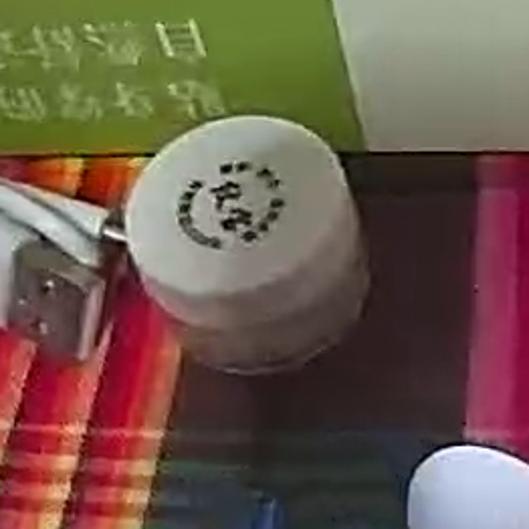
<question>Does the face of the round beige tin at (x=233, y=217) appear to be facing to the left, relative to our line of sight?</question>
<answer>yes</answer>
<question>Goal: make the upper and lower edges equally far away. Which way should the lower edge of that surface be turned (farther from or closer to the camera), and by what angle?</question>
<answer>turn it 38 deg farther from the camera</answer>
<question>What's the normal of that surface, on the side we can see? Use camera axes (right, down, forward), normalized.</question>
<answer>[-0.23, -0.57, -0.79]</answer>
